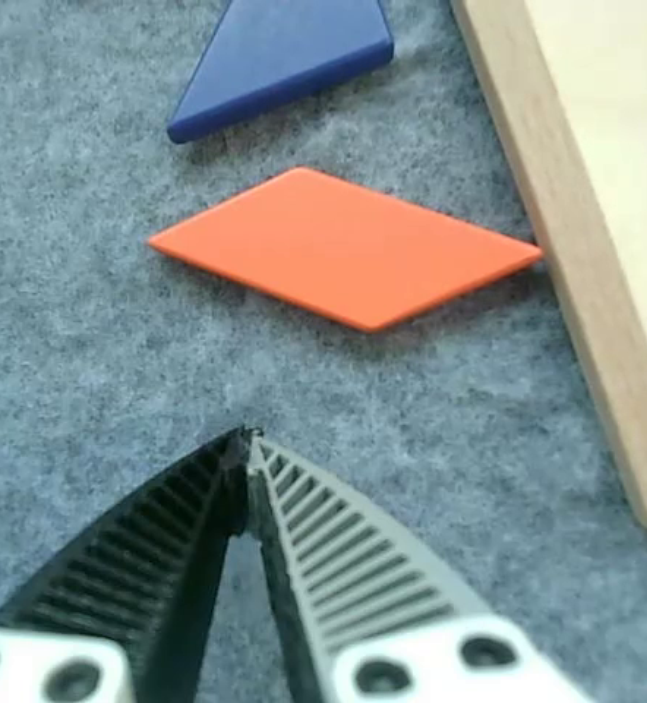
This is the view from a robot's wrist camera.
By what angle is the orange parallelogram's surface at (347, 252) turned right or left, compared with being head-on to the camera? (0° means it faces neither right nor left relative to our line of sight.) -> 3 degrees left.
